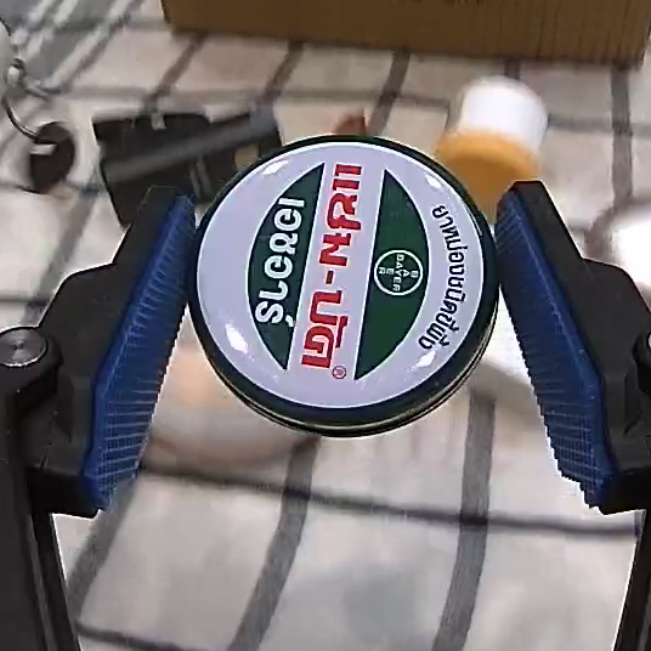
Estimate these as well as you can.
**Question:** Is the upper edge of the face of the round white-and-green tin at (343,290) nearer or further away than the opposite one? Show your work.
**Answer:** Normal (right, down, forward): [-0.09, -0.26, -0.96]
Result: Further away

